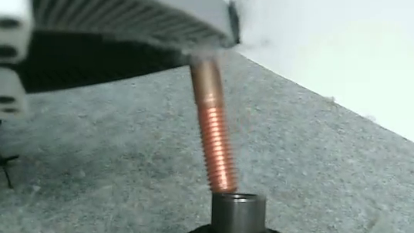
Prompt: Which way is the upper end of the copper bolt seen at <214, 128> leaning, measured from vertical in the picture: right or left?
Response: Left

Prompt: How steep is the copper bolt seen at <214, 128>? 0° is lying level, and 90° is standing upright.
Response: 50 degrees

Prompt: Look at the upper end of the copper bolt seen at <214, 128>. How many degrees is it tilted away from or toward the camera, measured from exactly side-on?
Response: Away by 5 degrees

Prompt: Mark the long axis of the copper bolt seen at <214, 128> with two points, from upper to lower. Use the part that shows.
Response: <202, 58> and <224, 193>

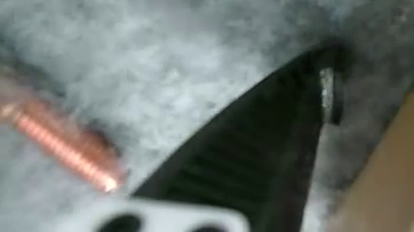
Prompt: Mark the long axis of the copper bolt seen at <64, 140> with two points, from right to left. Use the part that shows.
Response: <124, 180> and <3, 98>

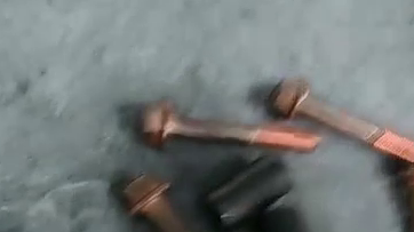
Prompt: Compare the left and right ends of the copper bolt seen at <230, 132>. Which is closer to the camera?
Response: Left

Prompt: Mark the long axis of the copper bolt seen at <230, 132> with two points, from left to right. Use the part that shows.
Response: <142, 122> and <320, 142>

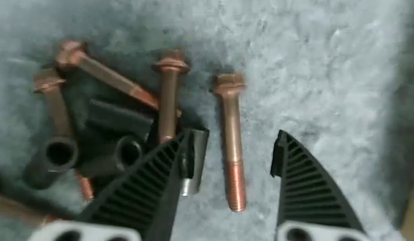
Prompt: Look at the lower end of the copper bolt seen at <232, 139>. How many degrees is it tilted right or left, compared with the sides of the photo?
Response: Right by 4 degrees

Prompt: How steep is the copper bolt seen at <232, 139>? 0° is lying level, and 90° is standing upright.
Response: 2 degrees

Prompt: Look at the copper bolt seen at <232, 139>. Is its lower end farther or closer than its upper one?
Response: Farther

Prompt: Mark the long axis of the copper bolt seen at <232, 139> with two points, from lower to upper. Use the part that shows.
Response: <238, 211> and <227, 73>

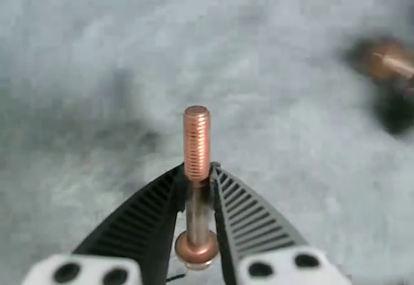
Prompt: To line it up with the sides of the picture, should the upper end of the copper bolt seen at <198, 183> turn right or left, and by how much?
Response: Turn it right by 1 degree

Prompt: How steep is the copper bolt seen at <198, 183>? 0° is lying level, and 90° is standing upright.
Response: 10 degrees

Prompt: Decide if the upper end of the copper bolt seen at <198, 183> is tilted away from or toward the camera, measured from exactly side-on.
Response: Toward

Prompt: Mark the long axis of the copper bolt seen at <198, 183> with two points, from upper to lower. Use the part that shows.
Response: <196, 105> and <200, 269>

